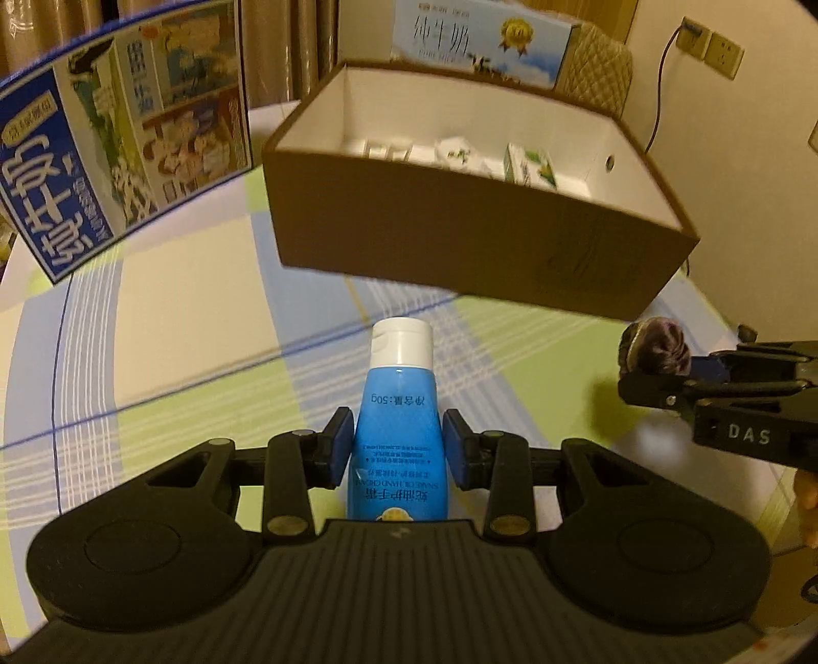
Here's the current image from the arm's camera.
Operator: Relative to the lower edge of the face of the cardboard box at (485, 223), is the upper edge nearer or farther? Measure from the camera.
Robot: nearer
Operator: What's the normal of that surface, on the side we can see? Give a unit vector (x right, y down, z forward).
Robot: (-0.12, 0.83, -0.55)
